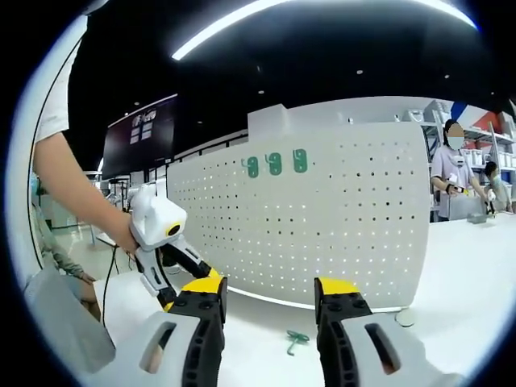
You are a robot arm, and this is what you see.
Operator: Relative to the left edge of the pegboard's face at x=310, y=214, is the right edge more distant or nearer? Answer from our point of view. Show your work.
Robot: Normal (right, down, forward): (-0.51, 0.05, -0.86)
Result: Nearer.
